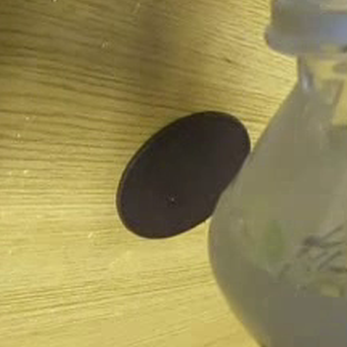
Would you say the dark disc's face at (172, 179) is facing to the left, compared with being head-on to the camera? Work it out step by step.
Normal (right, down, forward): [0.45, 0.57, -0.69]
Result: No.
